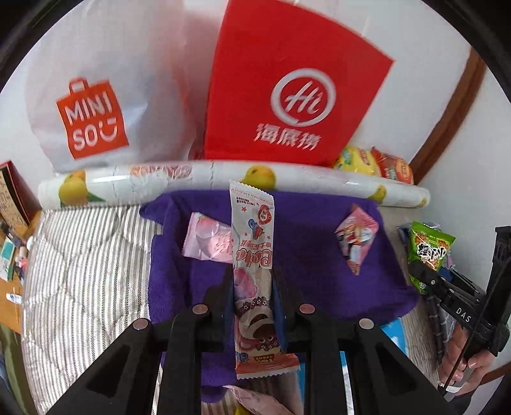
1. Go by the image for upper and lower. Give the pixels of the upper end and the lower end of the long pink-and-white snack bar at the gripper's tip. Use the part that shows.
(x=251, y=180) and (x=256, y=377)
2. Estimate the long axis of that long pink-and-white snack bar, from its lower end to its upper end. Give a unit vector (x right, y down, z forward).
[-0.03, -0.95, 0.31]
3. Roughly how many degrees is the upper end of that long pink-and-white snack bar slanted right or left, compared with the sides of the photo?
1 deg left.
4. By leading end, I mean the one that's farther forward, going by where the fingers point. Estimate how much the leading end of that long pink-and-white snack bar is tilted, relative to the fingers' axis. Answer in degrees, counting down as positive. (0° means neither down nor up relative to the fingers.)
-61
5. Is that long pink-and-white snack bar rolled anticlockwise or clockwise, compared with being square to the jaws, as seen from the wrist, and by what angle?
2 deg anticlockwise.
